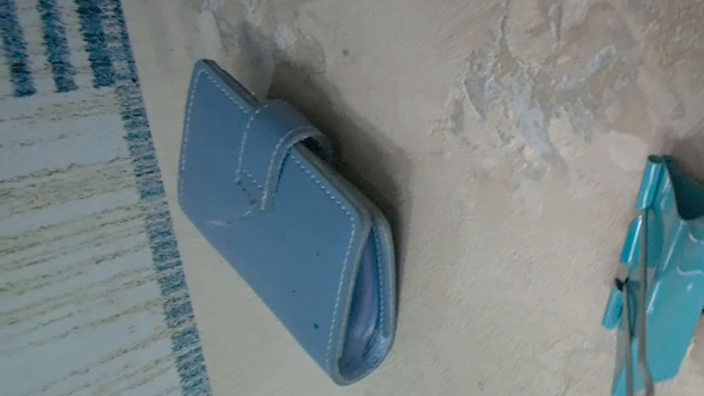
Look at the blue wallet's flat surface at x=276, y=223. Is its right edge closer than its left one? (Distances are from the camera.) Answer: yes
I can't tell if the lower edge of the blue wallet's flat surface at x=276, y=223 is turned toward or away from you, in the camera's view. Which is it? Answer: away
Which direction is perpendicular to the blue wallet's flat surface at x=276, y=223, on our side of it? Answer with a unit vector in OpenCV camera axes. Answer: [-0.83, 0.18, -0.52]
